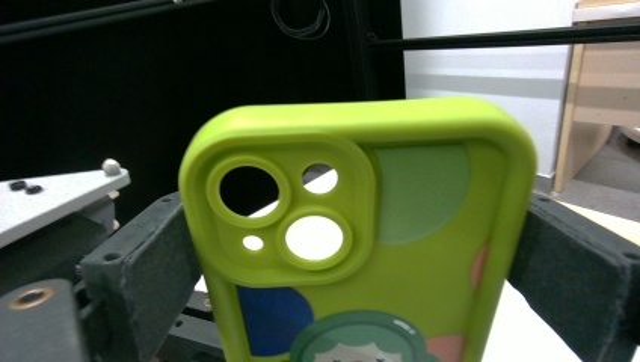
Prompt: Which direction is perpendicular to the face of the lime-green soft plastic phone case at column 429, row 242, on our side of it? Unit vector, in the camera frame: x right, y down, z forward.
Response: (-0.02, 0.45, -0.89)

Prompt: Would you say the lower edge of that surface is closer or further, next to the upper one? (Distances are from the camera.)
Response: Further.

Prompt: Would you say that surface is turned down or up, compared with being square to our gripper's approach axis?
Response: Down.

